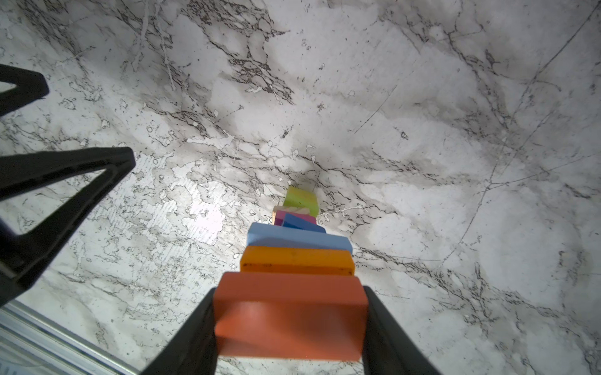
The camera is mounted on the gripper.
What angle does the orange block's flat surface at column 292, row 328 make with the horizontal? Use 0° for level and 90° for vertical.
2 degrees

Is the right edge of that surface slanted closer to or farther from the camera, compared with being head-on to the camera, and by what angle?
0 degrees

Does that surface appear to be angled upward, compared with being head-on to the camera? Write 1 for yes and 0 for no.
0

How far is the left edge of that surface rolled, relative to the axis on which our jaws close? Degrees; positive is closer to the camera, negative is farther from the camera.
-1

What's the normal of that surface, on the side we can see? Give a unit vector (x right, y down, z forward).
(0.04, 0.27, -0.96)

